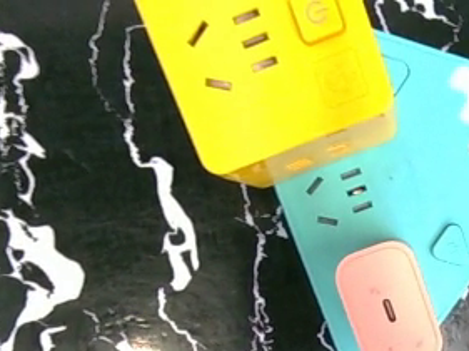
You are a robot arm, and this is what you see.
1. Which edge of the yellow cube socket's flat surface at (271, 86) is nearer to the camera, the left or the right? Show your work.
Normal (right, down, forward): (-0.25, -0.05, -0.97)
Result: right
